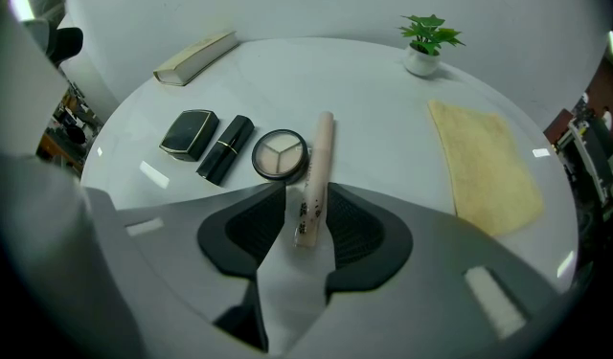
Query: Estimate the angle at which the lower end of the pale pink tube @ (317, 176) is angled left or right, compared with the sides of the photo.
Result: left by 10°
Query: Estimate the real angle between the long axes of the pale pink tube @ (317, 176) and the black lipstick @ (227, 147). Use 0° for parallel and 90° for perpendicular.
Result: 8°
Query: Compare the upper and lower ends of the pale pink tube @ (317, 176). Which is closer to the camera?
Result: lower
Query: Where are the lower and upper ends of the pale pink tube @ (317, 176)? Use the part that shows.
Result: (304, 247) and (327, 112)
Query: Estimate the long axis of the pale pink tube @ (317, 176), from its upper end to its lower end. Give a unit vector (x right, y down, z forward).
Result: (-0.19, 0.95, -0.25)
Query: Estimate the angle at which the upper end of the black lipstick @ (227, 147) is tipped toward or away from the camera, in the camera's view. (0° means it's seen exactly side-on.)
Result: away by 11°
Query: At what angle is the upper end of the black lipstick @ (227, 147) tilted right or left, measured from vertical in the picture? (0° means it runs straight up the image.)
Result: right by 33°
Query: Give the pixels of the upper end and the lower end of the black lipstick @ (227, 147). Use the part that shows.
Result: (248, 118) and (207, 180)
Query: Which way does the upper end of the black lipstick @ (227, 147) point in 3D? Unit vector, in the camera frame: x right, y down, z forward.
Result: (0.33, -0.92, 0.22)
